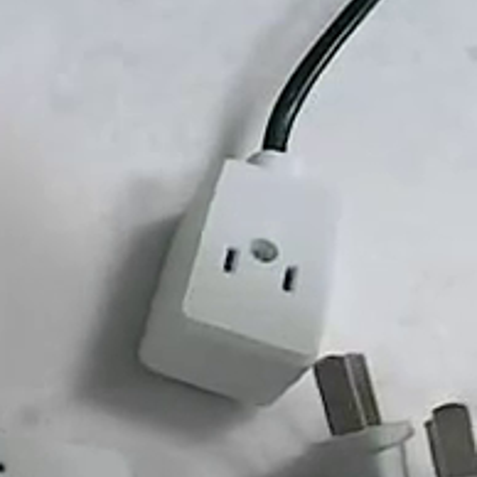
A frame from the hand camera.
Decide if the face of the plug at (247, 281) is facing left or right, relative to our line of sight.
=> right
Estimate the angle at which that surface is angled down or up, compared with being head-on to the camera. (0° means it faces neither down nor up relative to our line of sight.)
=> up by 36°
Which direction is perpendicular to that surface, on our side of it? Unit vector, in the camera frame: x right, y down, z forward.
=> x=0.42, y=-0.56, z=-0.71
